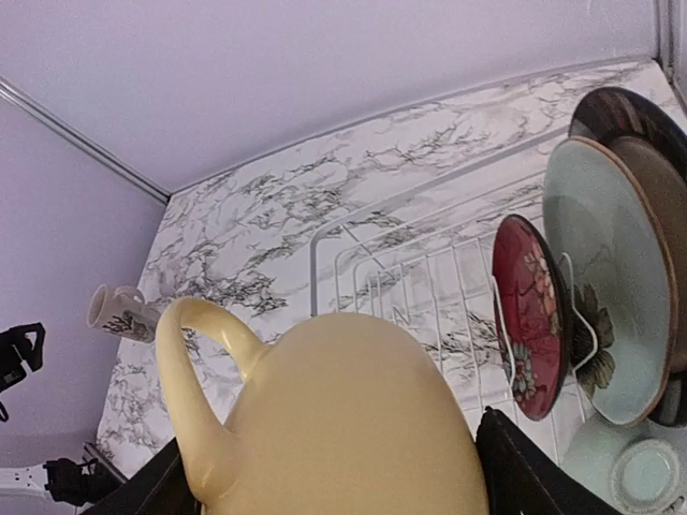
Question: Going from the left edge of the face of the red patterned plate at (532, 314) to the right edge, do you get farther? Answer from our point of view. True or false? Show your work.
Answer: Normal (right, down, forward): (-0.99, 0.10, 0.07)
Result: false

